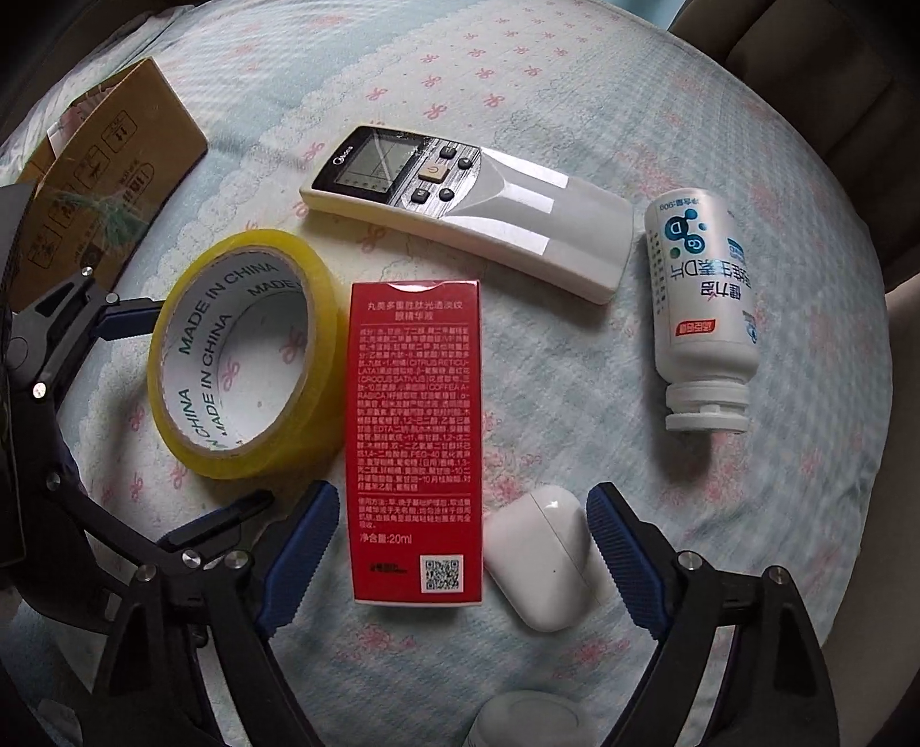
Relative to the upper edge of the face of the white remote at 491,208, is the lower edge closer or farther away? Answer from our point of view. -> Closer.
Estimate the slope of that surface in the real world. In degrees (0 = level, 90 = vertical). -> 1 degree.
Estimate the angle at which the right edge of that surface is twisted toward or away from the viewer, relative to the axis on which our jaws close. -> 0 degrees.
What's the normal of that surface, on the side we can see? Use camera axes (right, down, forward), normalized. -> x=0.01, y=-0.19, z=-0.98
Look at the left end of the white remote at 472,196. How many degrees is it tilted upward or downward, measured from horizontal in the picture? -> 18 degrees upward.
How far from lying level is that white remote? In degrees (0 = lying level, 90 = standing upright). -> 1 degree.
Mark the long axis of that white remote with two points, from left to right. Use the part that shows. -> 308,159 and 628,261
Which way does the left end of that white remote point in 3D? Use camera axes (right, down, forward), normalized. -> x=-0.92, y=-0.38, z=0.06
